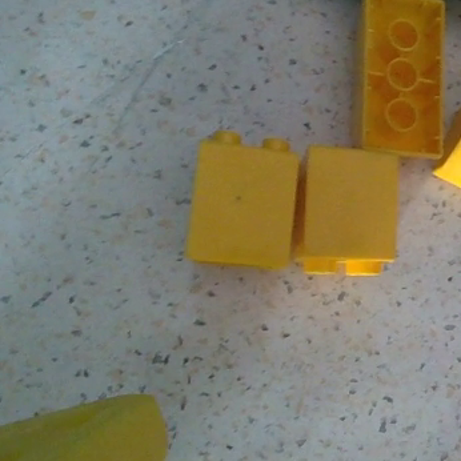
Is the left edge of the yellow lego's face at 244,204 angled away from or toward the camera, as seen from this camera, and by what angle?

away from the camera by 1°

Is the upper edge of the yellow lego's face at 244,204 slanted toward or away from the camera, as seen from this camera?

away from the camera

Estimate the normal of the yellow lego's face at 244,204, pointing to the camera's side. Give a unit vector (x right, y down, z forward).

[-0.05, -0.10, -0.99]

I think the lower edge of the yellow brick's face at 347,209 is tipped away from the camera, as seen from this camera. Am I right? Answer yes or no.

no

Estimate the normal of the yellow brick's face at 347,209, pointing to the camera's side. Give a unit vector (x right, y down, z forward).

[-0.02, -0.10, -0.99]

